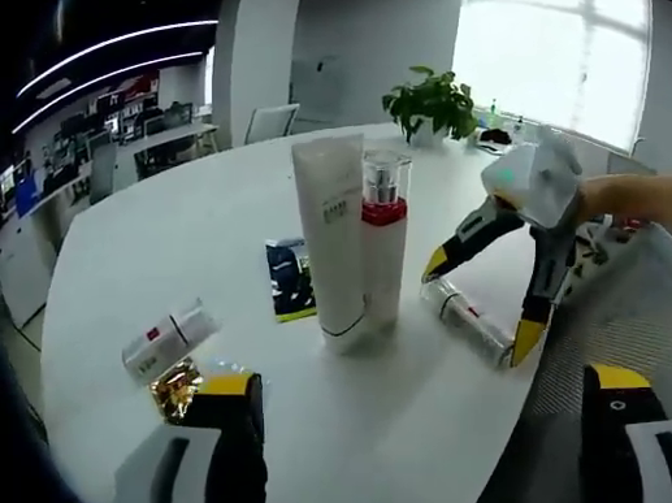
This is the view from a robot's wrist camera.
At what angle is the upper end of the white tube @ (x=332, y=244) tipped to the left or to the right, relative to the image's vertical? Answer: left by 6 degrees
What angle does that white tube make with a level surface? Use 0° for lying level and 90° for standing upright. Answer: 87 degrees
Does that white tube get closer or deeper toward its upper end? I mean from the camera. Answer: closer
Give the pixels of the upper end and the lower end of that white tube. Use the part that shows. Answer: (x=326, y=137) and (x=347, y=350)
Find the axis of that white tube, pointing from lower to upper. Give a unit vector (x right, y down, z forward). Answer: [-0.08, -0.85, -0.52]
